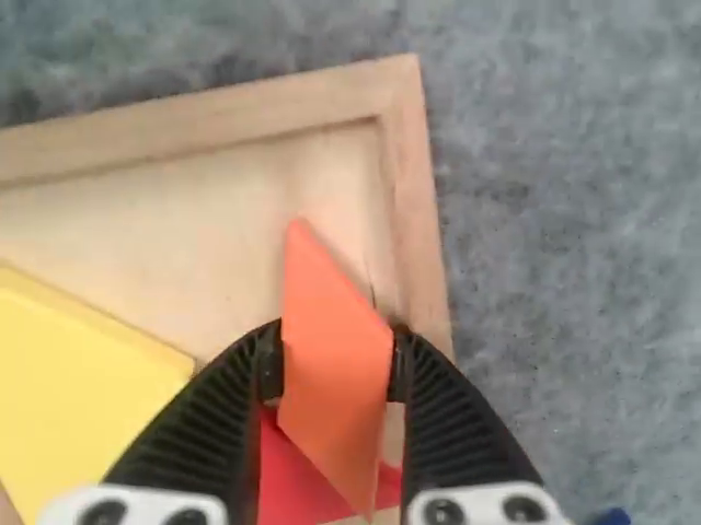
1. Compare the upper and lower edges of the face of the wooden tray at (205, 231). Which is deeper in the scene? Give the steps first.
Normal (right, down, forward): x=0.11, y=0.37, z=-0.92
Result: lower
